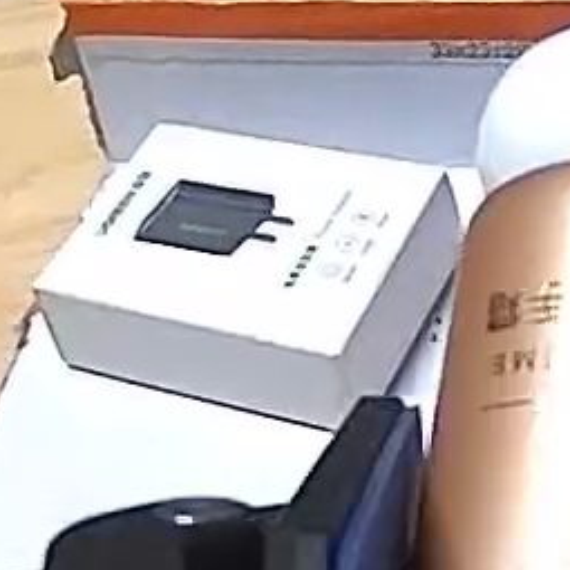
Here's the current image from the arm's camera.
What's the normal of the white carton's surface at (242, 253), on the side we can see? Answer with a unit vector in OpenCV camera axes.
x=-0.23, y=-0.69, z=-0.68
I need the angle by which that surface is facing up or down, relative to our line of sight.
Up by 47°
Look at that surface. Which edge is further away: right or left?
The left edge
